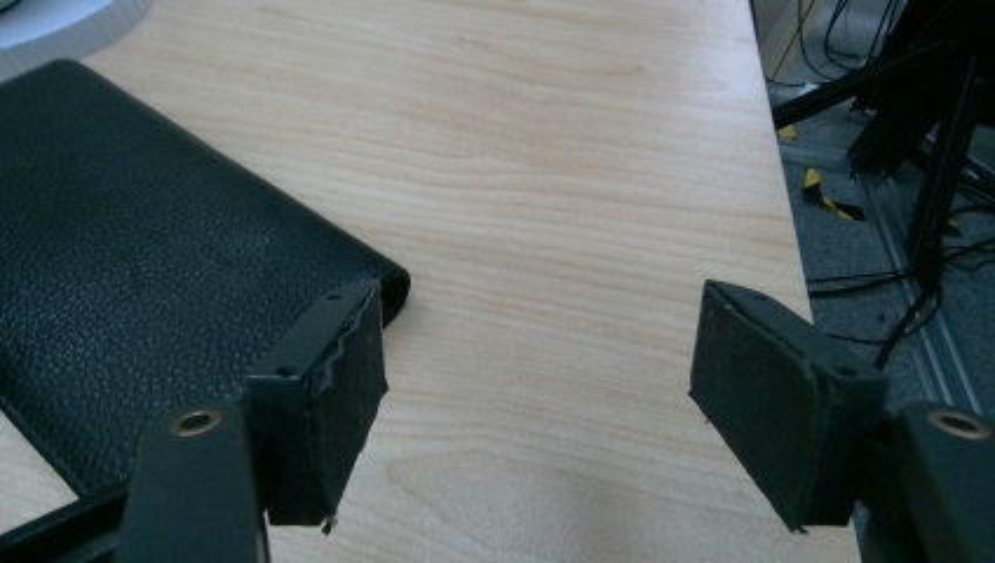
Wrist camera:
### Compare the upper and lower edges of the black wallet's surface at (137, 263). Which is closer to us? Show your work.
Normal (right, down, forward): (0.03, -0.58, -0.81)
Result: Lower.

